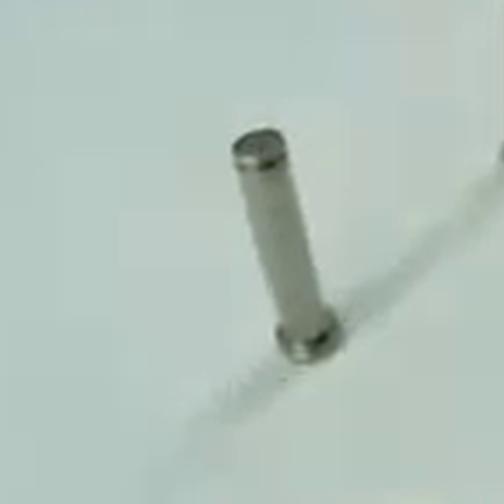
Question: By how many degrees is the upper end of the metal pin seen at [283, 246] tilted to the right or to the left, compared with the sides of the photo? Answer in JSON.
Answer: {"direction": "left", "degrees": 15}

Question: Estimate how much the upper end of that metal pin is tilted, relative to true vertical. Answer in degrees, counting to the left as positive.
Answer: 0

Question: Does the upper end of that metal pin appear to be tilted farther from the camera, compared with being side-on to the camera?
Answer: nope

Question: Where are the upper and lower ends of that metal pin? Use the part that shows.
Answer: [254, 130] and [317, 359]

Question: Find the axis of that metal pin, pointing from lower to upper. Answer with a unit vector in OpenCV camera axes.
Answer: (-0.23, -0.74, -0.63)

